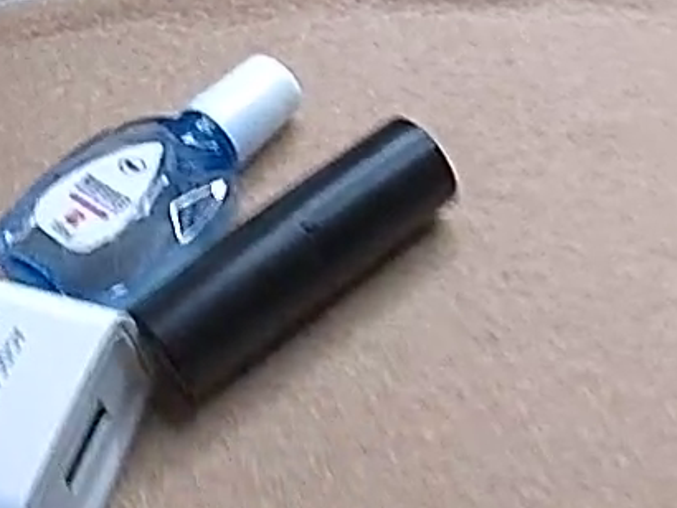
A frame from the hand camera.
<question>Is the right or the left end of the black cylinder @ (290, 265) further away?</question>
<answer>right</answer>
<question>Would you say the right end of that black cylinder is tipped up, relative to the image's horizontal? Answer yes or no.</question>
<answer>yes</answer>
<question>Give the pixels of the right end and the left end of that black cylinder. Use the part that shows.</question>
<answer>(443, 148) and (141, 386)</answer>
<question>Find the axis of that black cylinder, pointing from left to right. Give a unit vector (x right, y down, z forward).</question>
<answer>[0.74, -0.59, 0.31]</answer>
